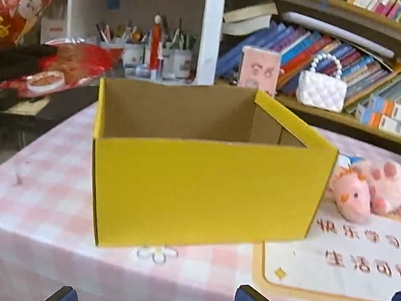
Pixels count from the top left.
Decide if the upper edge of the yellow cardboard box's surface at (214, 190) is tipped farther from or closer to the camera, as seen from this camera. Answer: Closer.
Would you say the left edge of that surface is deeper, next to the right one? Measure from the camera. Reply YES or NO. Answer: NO
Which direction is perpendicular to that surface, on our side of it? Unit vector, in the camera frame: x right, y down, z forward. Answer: (0.24, 0.45, -0.86)
